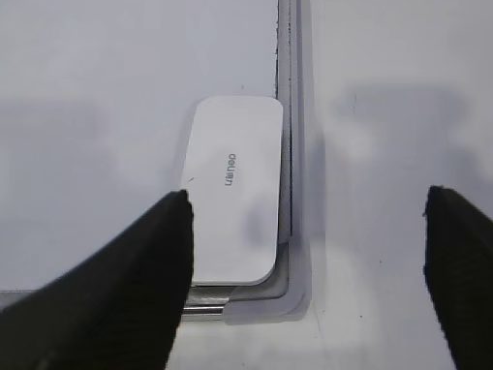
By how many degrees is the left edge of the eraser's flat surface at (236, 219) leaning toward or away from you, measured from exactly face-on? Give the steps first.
Normal (right, down, forward): x=-0.09, y=-0.39, z=-0.92
Result: away from me by 6°

